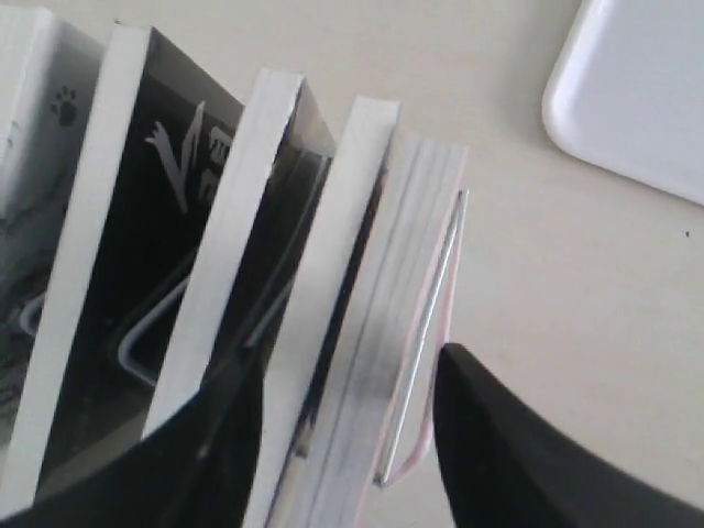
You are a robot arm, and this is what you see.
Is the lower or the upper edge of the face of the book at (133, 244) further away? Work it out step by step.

Normal (right, down, forward): (0.96, 0.27, -0.09)
Result: Lower

